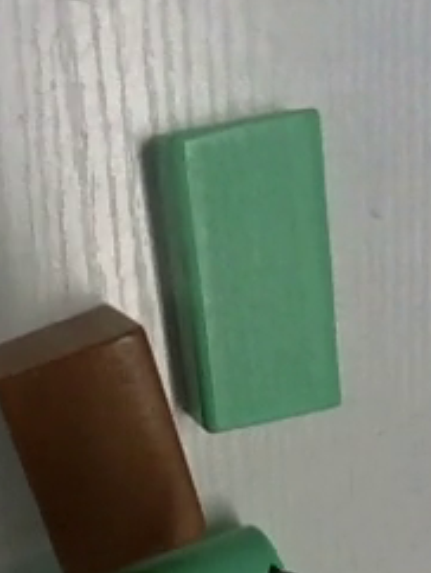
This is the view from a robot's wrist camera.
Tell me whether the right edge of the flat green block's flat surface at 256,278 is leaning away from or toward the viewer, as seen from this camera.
Away.

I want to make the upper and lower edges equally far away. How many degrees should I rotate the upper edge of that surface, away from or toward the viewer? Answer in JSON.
{"turn": "away", "degrees": 7}

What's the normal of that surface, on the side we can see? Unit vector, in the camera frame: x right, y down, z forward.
x=0.31, y=0.13, z=-0.94

